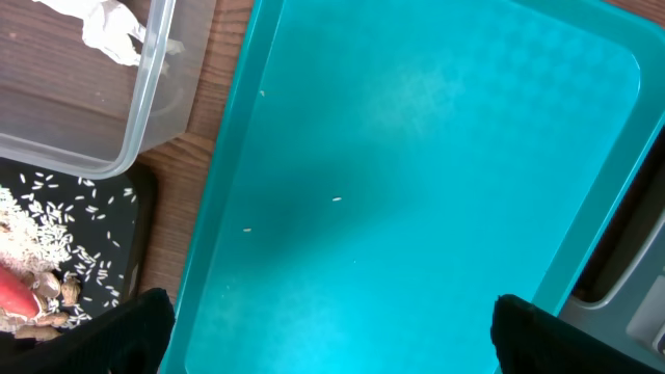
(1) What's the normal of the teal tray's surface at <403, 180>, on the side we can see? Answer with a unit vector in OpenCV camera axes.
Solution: (0.03, 0.23, -0.97)
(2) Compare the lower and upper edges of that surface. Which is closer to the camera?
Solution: Upper
